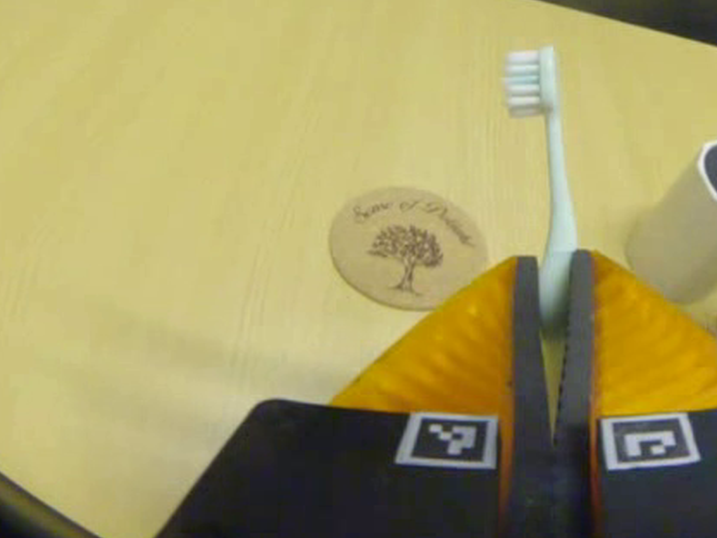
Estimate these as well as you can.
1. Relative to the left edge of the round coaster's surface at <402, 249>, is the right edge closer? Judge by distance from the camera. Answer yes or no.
No
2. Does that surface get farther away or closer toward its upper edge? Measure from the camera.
Farther away
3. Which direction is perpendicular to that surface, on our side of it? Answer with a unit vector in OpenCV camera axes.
(0.09, -0.41, -0.91)
